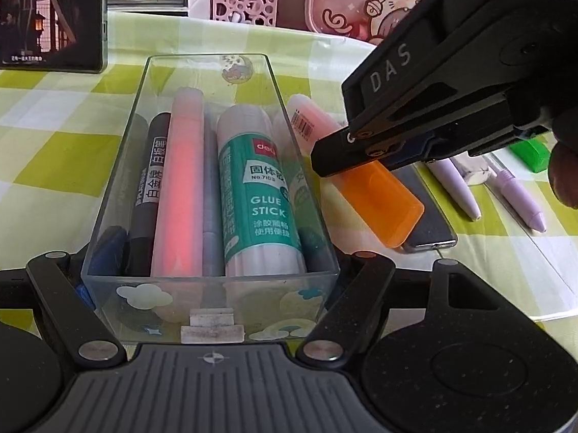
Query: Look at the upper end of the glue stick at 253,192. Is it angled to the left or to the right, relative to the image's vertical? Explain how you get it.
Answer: Ends: upper 237,104; lower 268,279
Result: To the left.
